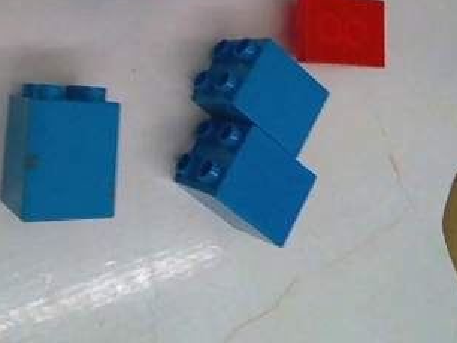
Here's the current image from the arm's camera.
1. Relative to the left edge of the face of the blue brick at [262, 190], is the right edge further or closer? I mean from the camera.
Further
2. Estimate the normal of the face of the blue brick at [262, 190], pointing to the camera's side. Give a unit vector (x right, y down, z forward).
[0.55, 0.16, -0.82]
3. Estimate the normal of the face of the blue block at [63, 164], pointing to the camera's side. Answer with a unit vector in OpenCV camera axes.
[0.55, 0.15, -0.82]
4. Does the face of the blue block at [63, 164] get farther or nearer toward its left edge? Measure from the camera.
Nearer
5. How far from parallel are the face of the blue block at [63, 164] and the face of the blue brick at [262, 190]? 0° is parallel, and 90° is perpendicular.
1°
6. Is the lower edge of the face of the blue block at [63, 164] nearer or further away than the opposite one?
Further away
